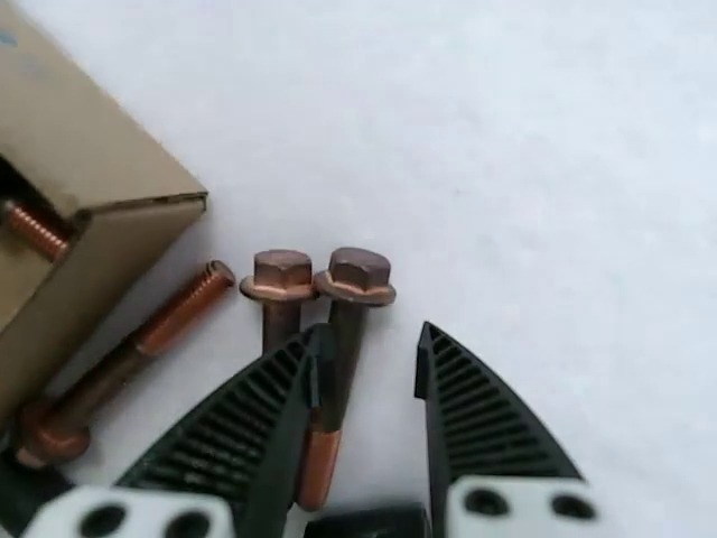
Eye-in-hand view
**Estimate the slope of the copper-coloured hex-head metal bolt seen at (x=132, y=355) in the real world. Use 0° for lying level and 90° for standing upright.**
5°.

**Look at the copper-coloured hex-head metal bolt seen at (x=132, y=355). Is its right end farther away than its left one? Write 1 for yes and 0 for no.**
0

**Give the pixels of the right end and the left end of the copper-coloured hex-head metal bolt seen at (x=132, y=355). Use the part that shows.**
(x=226, y=267) and (x=20, y=463)

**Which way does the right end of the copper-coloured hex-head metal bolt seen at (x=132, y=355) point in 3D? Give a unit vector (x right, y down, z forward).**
[0.73, -0.68, -0.08]

